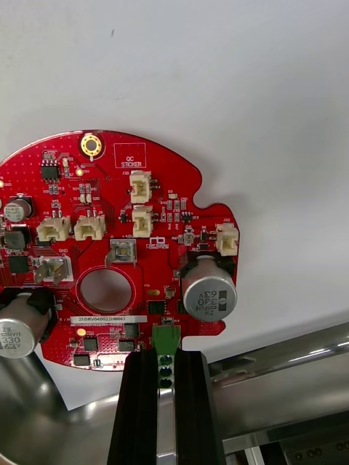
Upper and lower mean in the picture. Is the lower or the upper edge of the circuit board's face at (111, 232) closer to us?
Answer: upper
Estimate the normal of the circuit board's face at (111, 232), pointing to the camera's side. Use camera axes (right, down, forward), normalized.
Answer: [0.07, 0.39, -0.92]
